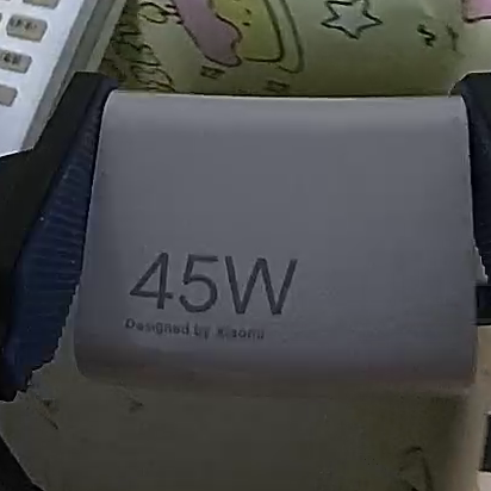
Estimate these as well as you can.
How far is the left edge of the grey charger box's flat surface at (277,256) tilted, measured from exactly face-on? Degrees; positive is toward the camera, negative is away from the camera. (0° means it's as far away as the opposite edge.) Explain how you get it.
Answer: Normal (right, down, forward): x=-0.15, y=-0.05, z=-0.99
Result: -6
